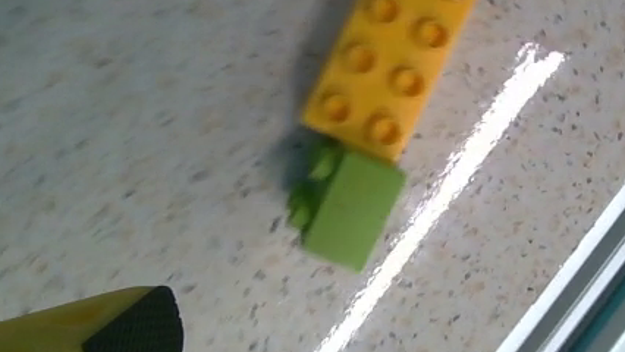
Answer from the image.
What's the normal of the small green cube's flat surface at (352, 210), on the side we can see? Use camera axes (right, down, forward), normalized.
[0.08, 0.26, -0.96]
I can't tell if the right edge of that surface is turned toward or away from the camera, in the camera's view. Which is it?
away from the camera
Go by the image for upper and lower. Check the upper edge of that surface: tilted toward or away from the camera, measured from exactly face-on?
toward the camera
